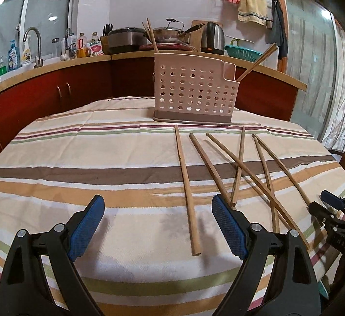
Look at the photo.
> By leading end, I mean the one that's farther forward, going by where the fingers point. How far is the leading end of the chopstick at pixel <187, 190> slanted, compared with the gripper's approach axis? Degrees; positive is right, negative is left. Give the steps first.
Ends: upper <174, 125>; lower <197, 255>
Axis, lower to upper (right, down, forward): [-0.07, -0.62, 0.78]
Fingers: [-0.10, -0.27, 0.96]
Result: 0
